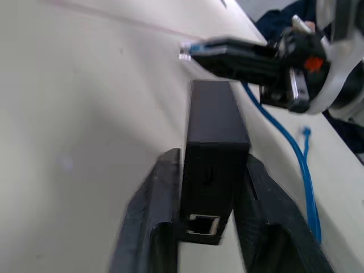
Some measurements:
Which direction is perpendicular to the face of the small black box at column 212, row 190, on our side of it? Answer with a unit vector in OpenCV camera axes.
x=-0.03, y=0.52, z=-0.85
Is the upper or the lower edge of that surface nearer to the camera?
upper
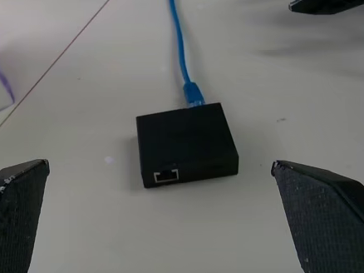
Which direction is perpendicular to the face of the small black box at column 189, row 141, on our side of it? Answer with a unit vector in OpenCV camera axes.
x=-0.04, y=-0.61, z=-0.79
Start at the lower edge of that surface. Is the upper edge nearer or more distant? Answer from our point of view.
more distant
